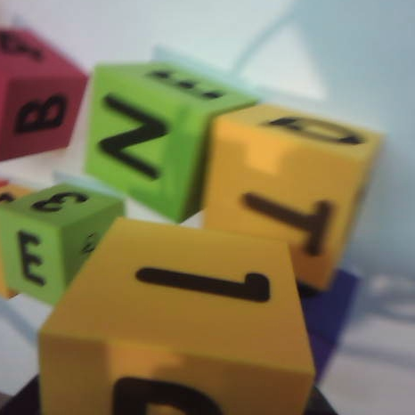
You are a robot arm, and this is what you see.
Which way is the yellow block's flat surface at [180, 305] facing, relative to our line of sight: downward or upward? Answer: up
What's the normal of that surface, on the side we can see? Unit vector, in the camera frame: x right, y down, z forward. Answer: (0.12, -0.91, -0.39)
